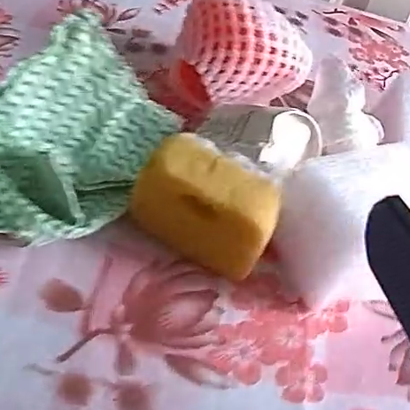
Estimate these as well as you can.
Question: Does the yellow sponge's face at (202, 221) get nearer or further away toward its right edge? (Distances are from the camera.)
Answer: nearer

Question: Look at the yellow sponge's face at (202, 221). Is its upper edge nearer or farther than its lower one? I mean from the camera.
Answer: nearer

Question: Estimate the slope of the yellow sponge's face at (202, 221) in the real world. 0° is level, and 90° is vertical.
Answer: 87°

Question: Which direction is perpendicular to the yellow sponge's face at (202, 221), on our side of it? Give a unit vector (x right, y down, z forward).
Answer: (-0.45, 0.63, -0.63)

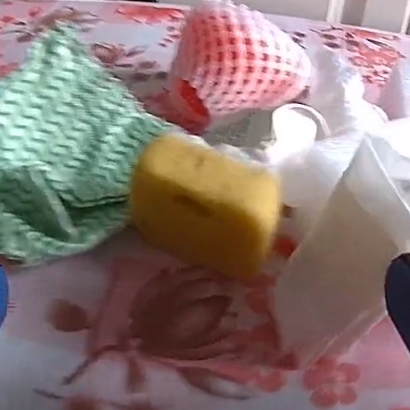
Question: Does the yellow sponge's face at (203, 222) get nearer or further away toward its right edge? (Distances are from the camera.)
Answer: nearer

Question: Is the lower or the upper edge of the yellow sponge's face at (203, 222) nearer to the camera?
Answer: upper

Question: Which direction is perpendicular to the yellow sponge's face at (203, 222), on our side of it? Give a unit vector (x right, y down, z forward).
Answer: (-0.45, 0.64, -0.63)

